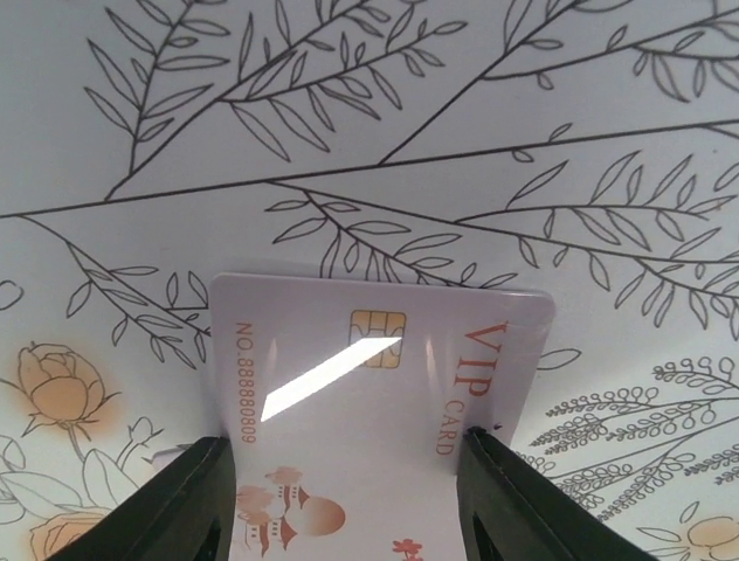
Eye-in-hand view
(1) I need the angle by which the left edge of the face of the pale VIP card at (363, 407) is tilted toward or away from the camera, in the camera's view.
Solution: Away from the camera by 1°.
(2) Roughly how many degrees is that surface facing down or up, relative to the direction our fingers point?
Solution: Down by 5°.
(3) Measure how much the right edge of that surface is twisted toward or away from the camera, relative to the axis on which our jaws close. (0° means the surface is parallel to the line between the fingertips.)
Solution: Toward the camera by 1°.
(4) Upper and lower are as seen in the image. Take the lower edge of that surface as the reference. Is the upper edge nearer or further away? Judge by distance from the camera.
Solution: Nearer.
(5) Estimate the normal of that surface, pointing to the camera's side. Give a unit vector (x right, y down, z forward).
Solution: (0.00, 0.49, -0.87)
